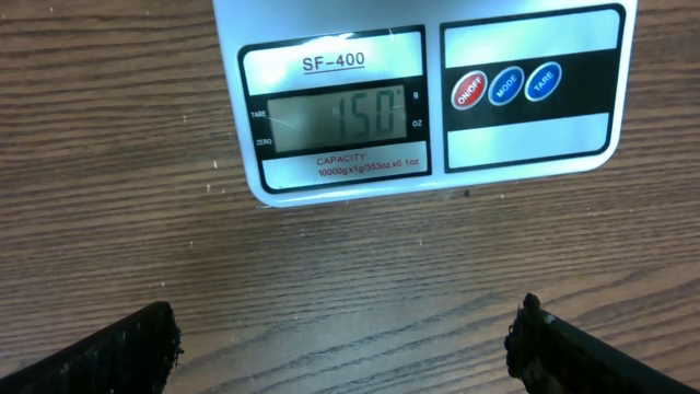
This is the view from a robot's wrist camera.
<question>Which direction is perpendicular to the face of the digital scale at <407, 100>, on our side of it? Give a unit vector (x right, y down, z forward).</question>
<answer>(0.04, 0.30, -0.95)</answer>
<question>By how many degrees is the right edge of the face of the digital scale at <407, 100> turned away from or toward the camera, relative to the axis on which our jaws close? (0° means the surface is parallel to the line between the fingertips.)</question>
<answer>Away by 3 degrees.</answer>
